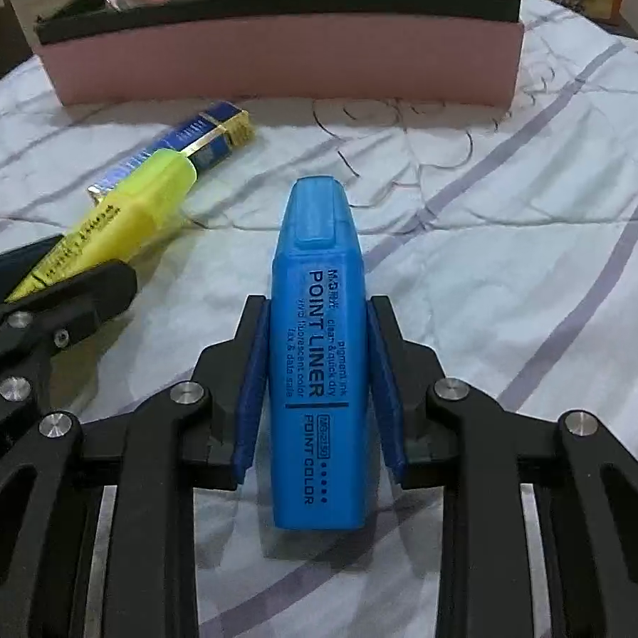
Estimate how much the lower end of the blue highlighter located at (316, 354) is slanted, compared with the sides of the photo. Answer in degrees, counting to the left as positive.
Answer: -1
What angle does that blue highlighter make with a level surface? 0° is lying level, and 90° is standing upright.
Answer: 11°
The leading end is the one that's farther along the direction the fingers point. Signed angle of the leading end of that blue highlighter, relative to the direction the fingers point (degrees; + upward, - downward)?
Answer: 41
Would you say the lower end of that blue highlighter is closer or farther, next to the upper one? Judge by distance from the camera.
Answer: Closer
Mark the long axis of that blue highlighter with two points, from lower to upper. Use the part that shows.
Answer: (318, 530) and (314, 176)
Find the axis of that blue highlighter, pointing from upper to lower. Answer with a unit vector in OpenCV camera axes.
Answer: [0.01, 0.95, -0.32]
